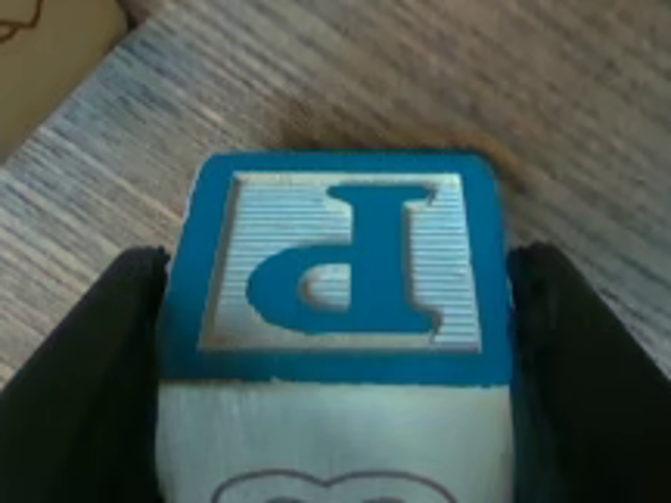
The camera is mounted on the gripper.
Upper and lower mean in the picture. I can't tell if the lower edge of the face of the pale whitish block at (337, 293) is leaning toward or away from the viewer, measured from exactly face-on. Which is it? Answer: Toward.
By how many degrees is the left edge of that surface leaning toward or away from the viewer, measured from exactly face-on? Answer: 2° away.
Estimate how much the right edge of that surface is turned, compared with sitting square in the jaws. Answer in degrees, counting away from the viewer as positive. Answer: -1
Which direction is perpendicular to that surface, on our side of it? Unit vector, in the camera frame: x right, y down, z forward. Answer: x=-0.02, y=-0.76, z=-0.65
